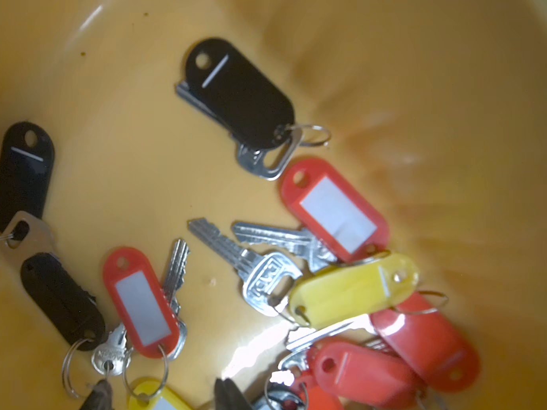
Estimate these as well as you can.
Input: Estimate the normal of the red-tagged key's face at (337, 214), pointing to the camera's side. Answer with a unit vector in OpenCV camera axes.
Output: (0.29, 0.03, -0.96)
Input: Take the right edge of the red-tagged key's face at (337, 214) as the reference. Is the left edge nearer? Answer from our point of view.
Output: yep
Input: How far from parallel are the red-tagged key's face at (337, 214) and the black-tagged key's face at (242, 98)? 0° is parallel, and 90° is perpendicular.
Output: 1°
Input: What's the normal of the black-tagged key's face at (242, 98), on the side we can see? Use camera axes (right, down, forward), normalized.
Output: (0.30, 0.02, -0.95)
